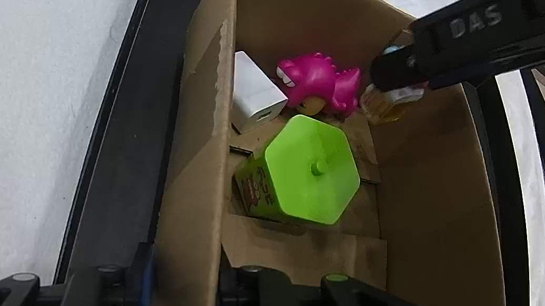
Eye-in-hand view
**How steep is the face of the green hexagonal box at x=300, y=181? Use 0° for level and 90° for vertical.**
7°

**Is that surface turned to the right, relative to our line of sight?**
Yes

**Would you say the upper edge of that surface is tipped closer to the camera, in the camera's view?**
No

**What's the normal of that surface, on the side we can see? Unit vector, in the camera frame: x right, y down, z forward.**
x=0.46, y=-0.27, z=-0.85

